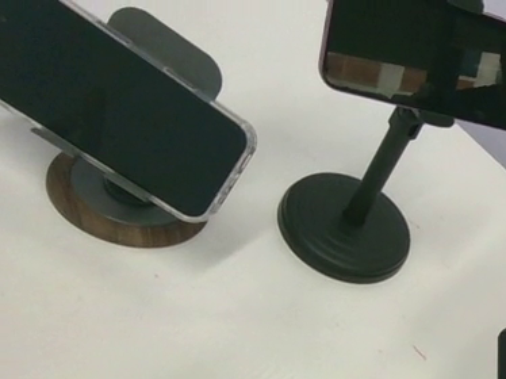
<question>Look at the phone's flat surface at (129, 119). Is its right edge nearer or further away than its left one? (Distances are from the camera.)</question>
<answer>nearer</answer>
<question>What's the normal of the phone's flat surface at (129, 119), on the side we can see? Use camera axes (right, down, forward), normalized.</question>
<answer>(-0.37, 0.08, -0.93)</answer>
